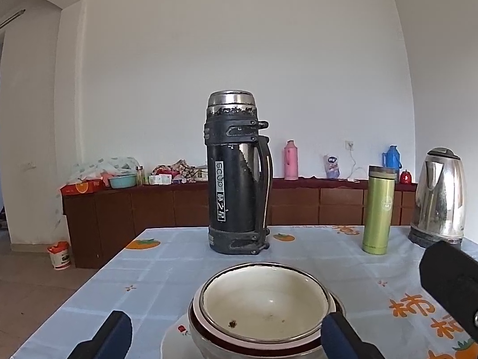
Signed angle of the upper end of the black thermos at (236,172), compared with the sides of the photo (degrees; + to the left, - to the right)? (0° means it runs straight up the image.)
5
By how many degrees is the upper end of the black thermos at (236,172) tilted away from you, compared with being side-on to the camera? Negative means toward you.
-3
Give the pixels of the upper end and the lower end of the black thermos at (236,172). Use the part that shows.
(228,90) and (243,255)
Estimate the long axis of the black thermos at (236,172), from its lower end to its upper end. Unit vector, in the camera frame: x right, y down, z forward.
(-0.08, -0.99, -0.08)
